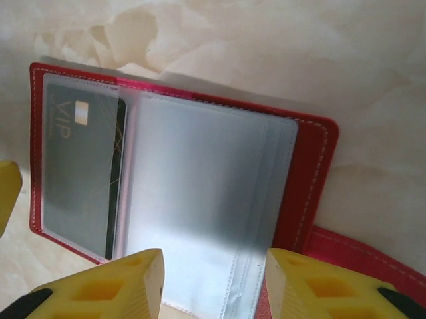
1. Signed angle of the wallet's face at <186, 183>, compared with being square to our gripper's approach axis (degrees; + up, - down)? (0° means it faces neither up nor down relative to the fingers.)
13
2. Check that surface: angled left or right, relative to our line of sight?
Left.
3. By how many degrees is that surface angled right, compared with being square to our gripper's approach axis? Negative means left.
-21
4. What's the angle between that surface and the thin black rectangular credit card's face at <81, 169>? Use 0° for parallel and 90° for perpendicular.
4 degrees.
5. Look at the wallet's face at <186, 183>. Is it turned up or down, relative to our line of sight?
Down.
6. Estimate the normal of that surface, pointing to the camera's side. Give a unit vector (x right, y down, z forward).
x=-0.35, y=0.20, z=-0.92
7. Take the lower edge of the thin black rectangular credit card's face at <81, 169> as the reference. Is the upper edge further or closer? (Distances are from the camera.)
Closer.
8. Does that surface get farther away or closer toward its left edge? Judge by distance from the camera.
Farther away.
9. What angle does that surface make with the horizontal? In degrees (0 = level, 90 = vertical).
2 degrees.
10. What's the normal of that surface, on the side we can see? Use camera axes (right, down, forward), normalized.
x=-0.40, y=0.14, z=-0.91
